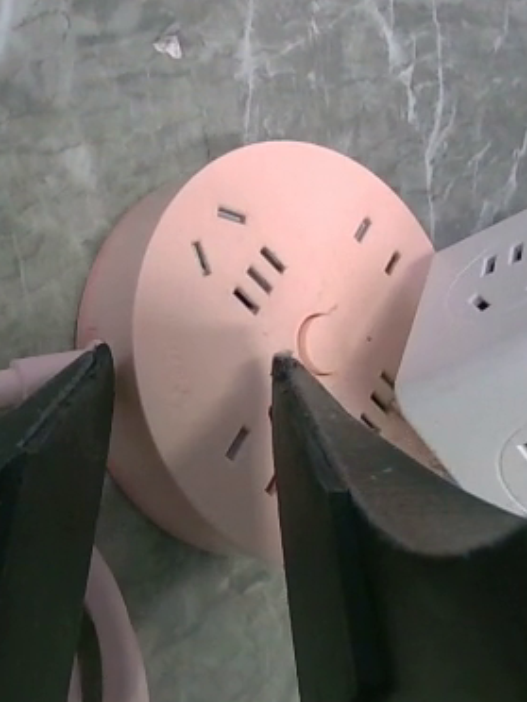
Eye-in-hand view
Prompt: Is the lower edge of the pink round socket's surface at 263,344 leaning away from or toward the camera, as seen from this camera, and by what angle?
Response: 8 degrees toward.

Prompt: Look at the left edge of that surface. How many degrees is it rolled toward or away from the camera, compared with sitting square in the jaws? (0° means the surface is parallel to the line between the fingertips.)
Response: 31 degrees toward.

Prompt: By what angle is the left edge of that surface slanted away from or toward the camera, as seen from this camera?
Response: 35 degrees toward.

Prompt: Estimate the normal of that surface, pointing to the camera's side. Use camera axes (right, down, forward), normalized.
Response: (0.57, -0.10, -0.82)

